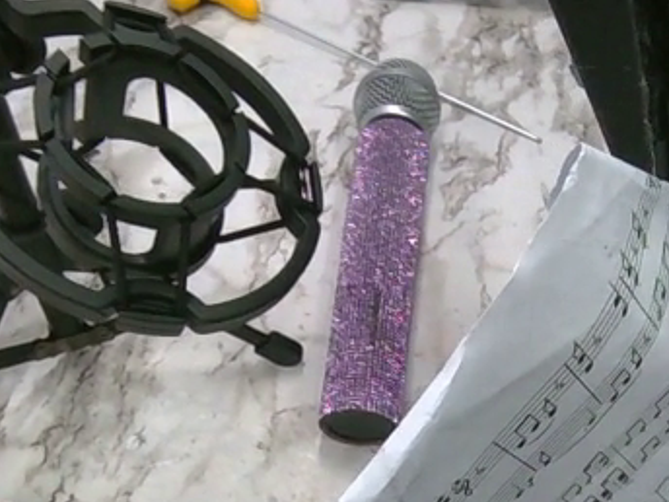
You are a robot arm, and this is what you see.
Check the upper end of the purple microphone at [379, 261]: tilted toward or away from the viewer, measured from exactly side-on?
Away from the viewer
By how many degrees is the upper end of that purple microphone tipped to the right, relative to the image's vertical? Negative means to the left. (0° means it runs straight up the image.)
6
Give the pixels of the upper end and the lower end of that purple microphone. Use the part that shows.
[401, 59] and [359, 443]
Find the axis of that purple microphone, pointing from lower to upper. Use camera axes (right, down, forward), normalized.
x=0.12, y=-0.75, z=0.65
